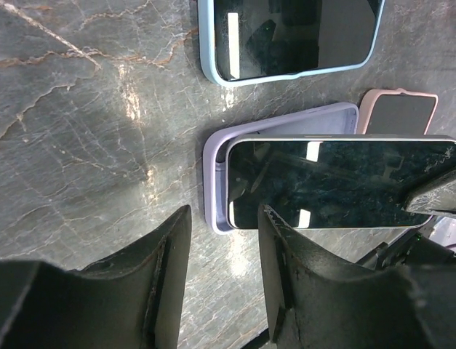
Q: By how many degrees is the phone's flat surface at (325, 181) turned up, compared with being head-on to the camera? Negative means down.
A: -32
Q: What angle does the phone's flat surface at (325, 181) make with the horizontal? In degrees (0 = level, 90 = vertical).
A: 34°.
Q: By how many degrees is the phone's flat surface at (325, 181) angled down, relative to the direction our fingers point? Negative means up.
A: -21
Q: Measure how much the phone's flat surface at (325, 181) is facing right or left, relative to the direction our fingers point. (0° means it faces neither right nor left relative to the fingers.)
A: Right by 1°.
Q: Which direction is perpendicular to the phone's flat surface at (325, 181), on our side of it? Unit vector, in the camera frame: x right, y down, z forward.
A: [0.02, 0.48, -0.88]
